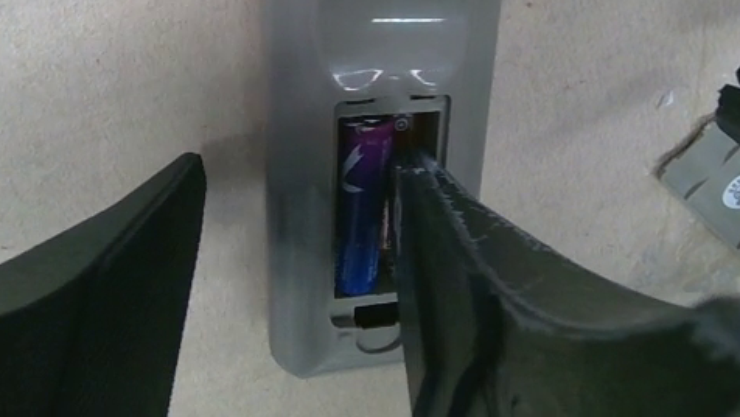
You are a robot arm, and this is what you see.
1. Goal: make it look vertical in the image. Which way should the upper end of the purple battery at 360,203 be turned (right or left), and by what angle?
Turn it 4 degrees left.
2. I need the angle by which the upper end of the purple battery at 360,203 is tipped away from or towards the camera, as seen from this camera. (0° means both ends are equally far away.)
36 degrees towards.
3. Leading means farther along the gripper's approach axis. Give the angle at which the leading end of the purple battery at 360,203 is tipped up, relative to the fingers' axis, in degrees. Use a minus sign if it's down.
64
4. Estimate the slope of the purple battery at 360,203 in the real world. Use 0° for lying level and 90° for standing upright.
2 degrees.
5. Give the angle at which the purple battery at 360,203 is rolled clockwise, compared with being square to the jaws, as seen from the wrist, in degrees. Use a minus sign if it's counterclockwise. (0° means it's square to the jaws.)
2
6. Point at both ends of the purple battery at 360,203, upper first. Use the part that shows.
366,116 and 354,296
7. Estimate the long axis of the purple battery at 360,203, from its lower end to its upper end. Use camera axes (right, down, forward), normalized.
(0.06, -0.81, -0.58)
